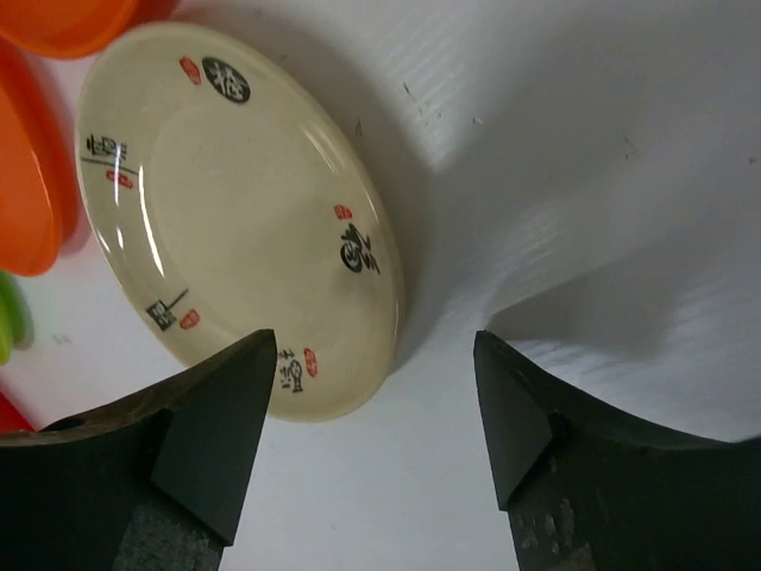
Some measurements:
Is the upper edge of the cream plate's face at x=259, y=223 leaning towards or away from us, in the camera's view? Towards
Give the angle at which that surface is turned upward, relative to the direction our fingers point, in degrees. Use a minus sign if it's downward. 20
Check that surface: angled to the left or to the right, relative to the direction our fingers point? Left
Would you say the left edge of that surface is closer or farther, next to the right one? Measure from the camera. Farther
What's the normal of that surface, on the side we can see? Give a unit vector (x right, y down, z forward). x=-0.48, y=0.44, z=-0.76
